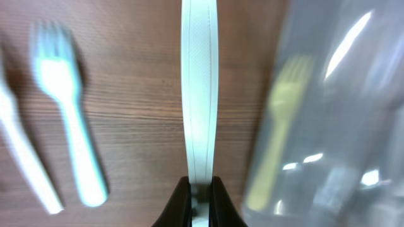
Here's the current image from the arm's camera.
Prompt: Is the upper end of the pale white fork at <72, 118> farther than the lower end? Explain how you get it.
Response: Ends: upper <46, 21>; lower <96, 206>
Axis, lower to upper (right, down, forward): (0.00, -0.92, -0.39)
Result: no

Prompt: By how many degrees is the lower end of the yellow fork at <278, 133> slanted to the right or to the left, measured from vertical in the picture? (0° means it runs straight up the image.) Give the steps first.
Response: Ends: lower <256, 211>; upper <299, 54>
Result: to the left by 16 deg

